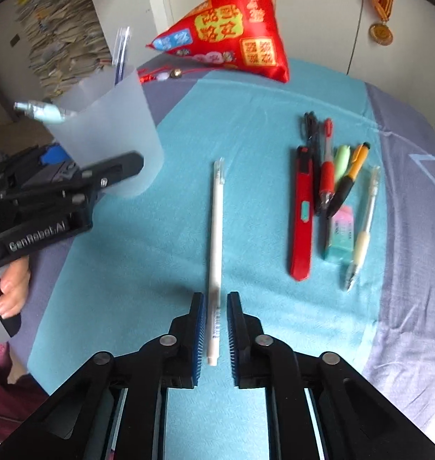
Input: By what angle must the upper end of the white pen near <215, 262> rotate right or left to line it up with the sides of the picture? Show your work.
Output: Ends: upper <220, 158>; lower <211, 365>
Result: Turn it 2° left.
